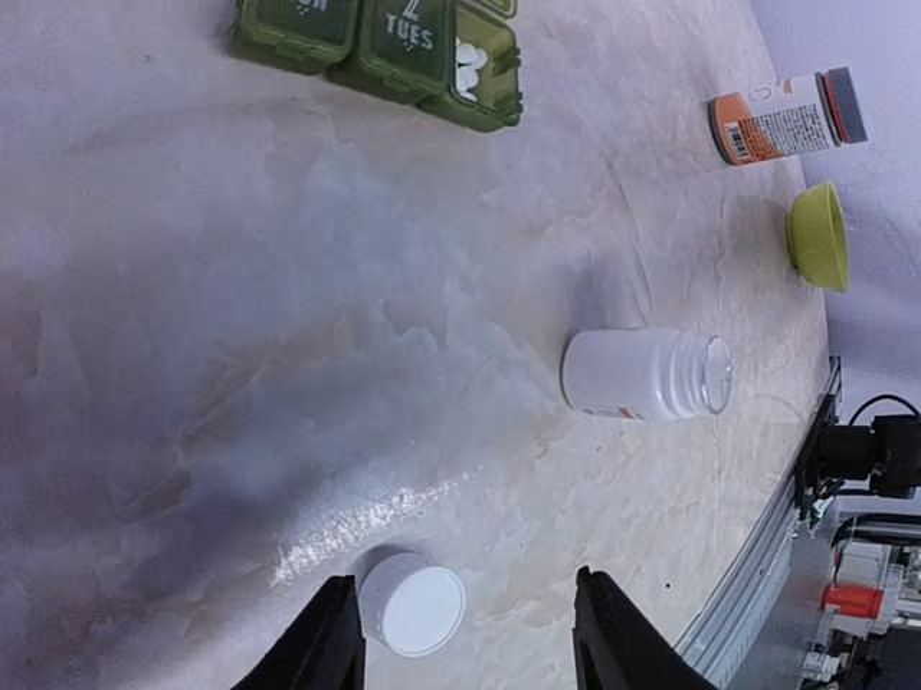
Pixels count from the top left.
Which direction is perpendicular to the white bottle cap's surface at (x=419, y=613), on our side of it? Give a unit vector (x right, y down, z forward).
(0.63, -0.04, -0.77)

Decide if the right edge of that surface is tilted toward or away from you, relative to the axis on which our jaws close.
Away from me.

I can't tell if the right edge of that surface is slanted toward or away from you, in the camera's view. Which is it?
Away from me.

